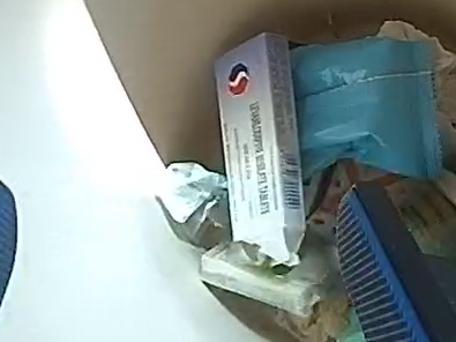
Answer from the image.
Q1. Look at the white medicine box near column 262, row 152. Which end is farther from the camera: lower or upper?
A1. the upper end

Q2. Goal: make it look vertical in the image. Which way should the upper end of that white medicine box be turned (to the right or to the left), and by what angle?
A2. turn it to the right by 6 deg

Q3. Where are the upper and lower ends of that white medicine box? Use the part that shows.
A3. column 248, row 35 and column 274, row 268

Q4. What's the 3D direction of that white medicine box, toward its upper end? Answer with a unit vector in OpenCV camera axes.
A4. (-0.10, -0.98, 0.15)

